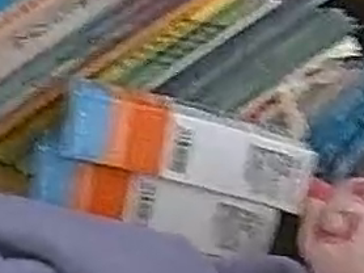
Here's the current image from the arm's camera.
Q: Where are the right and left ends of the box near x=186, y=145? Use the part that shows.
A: x=311, y=185 and x=58, y=112
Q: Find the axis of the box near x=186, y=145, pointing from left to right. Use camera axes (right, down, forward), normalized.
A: (0.96, 0.23, 0.17)
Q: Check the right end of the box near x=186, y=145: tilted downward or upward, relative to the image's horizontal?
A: down
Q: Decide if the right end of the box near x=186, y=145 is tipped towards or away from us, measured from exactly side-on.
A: away
